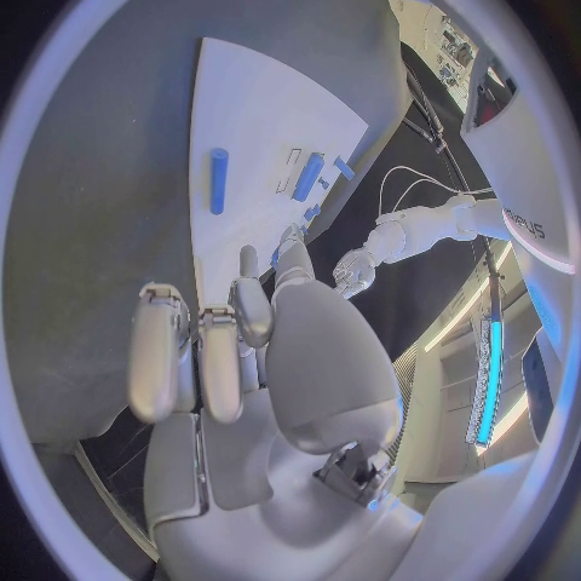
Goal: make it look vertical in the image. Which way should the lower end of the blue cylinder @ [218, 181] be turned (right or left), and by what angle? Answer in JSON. {"turn": "right", "degrees": 3}
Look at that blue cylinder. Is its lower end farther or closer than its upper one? farther
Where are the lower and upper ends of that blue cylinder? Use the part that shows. [216, 214] and [220, 148]
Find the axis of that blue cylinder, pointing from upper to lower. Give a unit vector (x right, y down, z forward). x=-0.37, y=0.42, z=0.83
